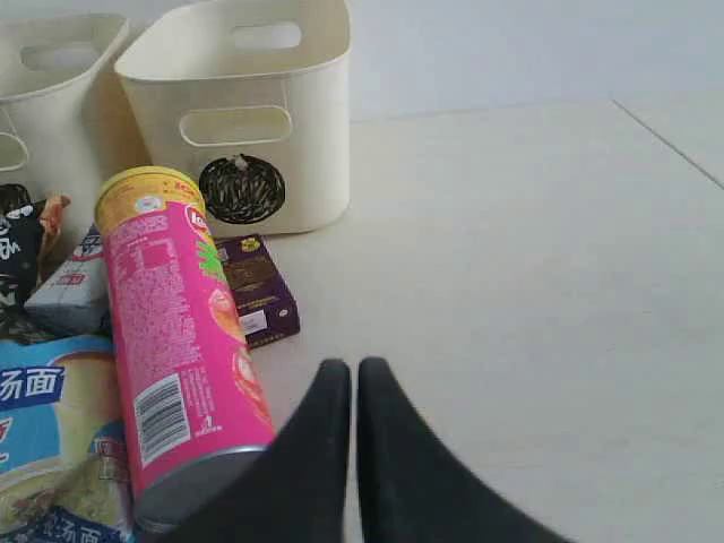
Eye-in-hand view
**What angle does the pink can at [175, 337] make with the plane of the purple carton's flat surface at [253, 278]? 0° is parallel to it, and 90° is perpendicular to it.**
5°

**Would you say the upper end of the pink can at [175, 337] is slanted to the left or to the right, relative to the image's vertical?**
to the left

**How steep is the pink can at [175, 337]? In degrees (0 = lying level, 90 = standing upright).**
8°

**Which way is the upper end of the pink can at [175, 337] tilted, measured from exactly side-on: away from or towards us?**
away from us

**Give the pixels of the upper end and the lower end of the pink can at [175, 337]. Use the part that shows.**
[141, 167] and [210, 516]

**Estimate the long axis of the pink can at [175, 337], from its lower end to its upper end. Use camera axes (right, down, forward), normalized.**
x=-0.38, y=-0.66, z=0.65

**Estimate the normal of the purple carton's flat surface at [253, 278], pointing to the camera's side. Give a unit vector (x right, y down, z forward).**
x=-0.10, y=-0.74, z=-0.66

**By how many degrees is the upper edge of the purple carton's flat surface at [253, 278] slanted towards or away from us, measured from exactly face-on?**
49° away from us

